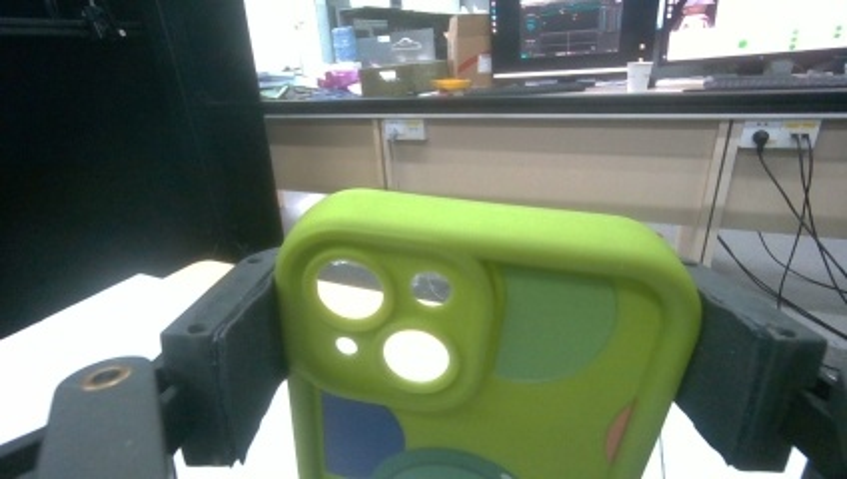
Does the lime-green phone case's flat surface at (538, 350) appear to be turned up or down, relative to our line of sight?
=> Down.
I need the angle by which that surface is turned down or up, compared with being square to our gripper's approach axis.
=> 1° down.
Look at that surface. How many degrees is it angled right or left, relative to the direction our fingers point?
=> 7° left.
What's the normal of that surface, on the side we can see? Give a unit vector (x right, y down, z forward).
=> (-0.12, 0.31, -0.94)
